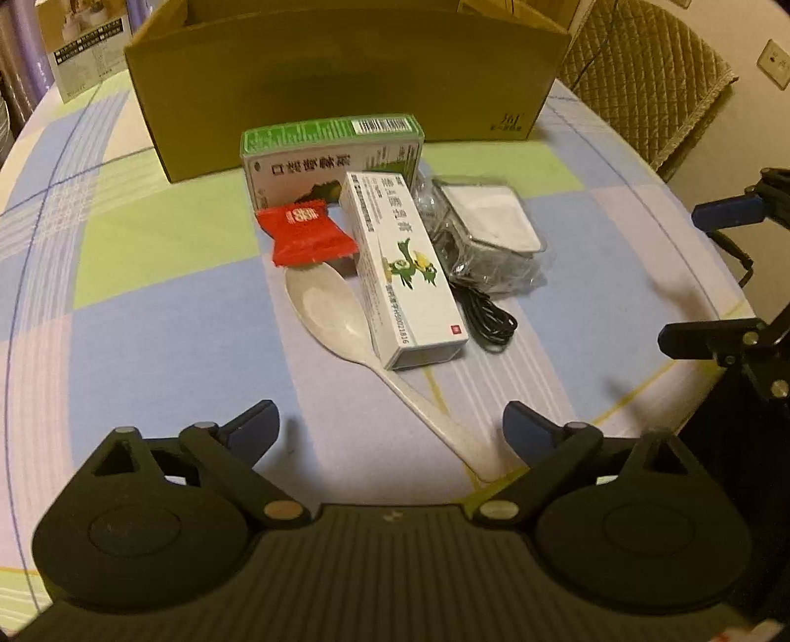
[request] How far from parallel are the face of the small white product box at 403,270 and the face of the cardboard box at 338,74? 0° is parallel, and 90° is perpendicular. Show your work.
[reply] Normal (right, down, forward): x=0.24, y=-0.48, z=-0.84
Other normal: x=0.29, y=0.89, z=-0.36
Result: 87 deg
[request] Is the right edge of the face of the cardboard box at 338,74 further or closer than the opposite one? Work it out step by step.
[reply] Normal (right, down, forward): x=0.29, y=0.89, z=-0.36
Result: further
